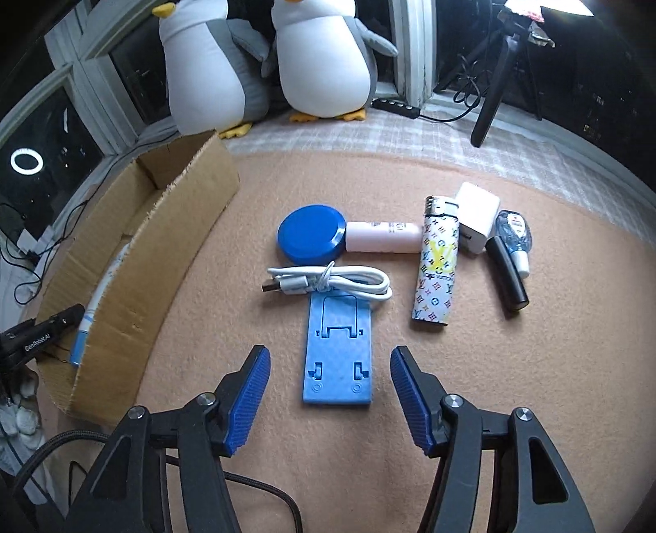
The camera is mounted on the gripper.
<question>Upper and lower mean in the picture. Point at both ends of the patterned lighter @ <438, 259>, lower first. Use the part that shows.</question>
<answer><429, 322> and <443, 196></answer>
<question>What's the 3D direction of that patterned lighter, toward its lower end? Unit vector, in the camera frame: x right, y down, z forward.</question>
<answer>x=-0.22, y=0.95, z=-0.20</answer>
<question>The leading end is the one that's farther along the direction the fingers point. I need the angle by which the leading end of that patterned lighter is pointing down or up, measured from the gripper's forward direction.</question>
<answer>up by 67 deg</answer>
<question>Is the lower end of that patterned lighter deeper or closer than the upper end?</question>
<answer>closer</answer>
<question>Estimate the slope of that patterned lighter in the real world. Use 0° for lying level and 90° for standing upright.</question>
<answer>18 deg</answer>
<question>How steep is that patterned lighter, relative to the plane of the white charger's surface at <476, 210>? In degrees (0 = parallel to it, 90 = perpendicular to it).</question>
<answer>16 deg</answer>
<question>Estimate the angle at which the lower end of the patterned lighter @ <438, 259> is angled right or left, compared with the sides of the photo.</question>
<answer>left by 6 deg</answer>
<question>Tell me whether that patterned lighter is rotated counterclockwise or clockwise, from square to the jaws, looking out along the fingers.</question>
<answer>clockwise</answer>
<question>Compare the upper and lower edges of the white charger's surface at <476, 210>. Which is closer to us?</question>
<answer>lower</answer>
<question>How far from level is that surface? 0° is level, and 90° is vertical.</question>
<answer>2 deg</answer>
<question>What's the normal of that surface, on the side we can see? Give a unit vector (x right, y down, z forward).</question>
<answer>x=-0.17, y=-0.51, z=-0.84</answer>
